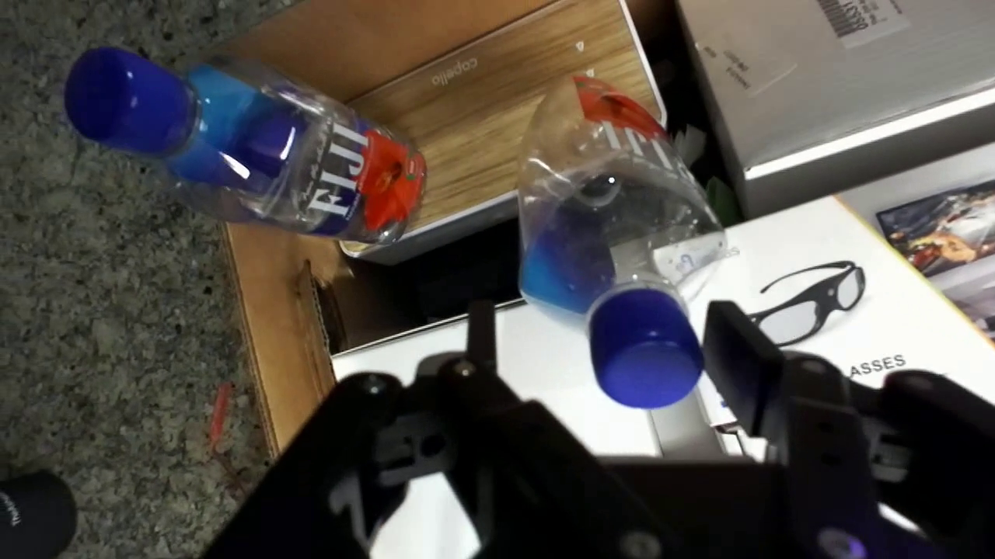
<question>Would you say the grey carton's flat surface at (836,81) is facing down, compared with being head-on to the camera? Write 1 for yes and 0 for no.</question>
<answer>0</answer>
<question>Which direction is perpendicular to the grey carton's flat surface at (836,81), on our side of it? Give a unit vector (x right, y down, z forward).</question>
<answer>(-0.45, -0.37, -0.81)</answer>
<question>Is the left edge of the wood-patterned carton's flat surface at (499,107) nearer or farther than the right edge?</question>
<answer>Farther.</answer>
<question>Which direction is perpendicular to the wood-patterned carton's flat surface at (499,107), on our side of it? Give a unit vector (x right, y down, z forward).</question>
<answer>(-0.26, 0.00, -0.97)</answer>
